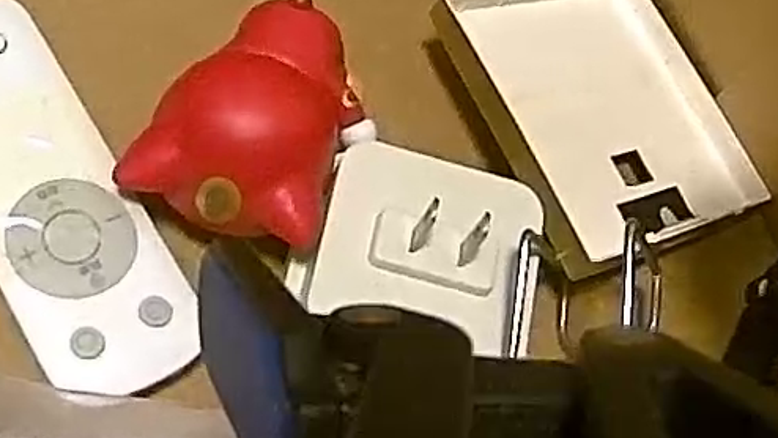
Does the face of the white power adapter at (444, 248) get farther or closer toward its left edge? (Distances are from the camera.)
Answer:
Closer.
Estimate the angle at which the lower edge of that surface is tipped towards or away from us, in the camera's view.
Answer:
26° towards.
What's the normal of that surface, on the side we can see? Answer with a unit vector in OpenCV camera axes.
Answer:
x=0.18, y=-0.45, z=-0.87
